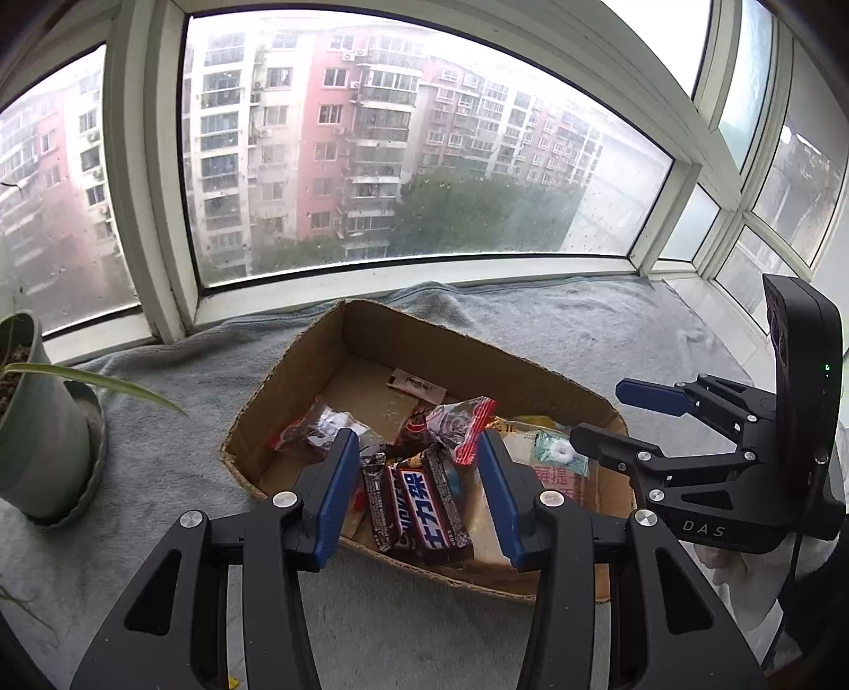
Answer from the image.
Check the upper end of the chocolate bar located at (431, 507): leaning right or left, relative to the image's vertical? Left.
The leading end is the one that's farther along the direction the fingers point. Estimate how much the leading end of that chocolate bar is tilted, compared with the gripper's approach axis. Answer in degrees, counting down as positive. -49
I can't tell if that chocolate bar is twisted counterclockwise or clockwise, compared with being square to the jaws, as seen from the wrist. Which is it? Counterclockwise.
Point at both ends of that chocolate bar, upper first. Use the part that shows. (413, 450) and (451, 564)
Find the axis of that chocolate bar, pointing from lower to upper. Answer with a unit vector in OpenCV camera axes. (-0.31, -0.85, 0.42)
